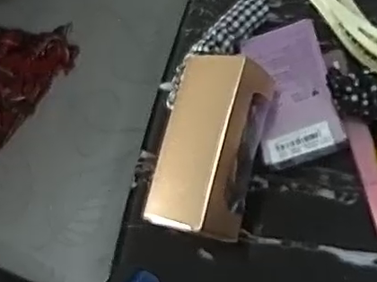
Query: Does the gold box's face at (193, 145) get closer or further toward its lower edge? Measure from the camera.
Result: Closer.
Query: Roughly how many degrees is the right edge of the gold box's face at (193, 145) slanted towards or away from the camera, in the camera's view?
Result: Towards the camera by 37°.
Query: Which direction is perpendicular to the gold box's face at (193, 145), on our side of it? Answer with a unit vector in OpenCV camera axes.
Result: [-0.58, -0.31, -0.75]
